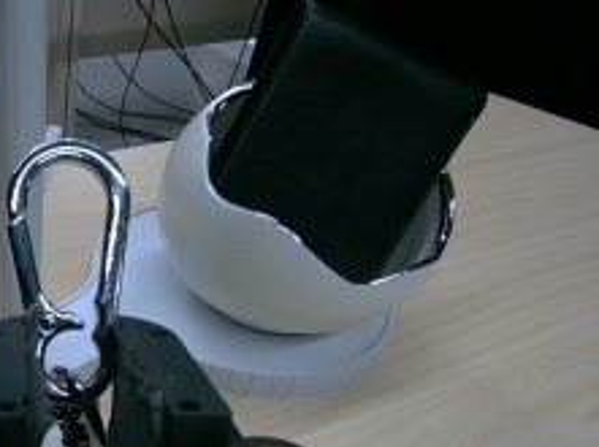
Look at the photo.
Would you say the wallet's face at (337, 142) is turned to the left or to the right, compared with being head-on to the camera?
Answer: right
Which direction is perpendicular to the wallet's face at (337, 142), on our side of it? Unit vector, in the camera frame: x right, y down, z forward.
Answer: (0.42, 0.16, -0.89)
